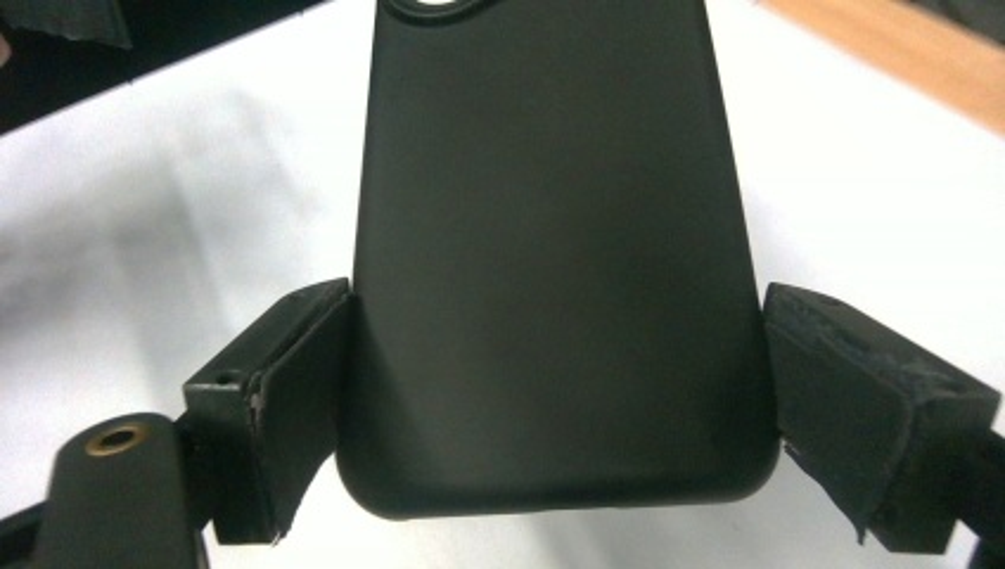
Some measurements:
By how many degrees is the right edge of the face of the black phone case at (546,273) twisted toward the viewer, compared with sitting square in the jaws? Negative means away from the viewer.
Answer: 5
